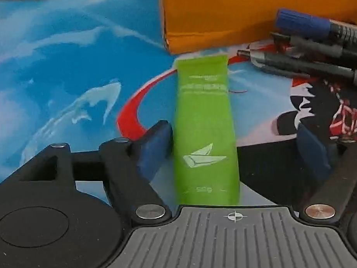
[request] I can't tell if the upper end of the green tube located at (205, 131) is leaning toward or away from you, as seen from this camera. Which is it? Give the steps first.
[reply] Ends: upper (203, 56); lower (208, 206)
Axis, lower to upper (right, down, forward): [0.05, -0.73, 0.68]
Result: away
